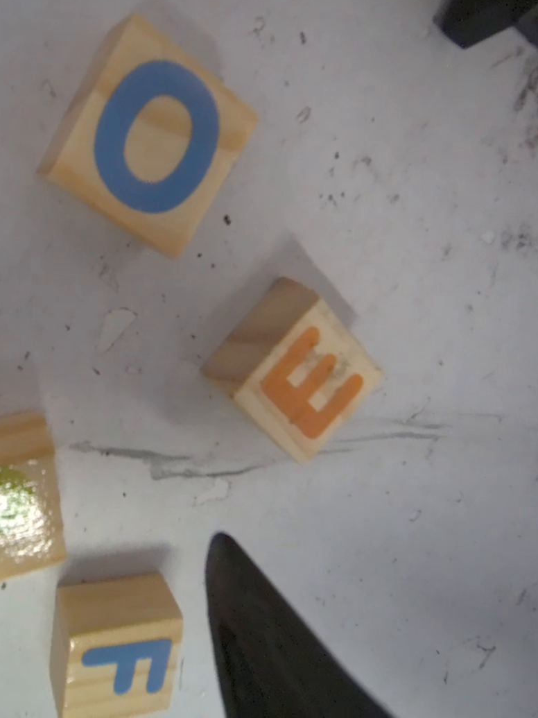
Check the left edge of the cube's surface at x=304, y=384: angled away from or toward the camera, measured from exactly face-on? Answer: toward
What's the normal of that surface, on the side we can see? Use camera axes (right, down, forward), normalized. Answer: (0.57, 0.37, -0.73)
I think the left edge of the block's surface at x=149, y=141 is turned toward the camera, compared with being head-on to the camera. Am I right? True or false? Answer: true
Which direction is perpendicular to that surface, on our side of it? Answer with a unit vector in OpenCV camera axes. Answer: (0.57, 0.37, -0.73)
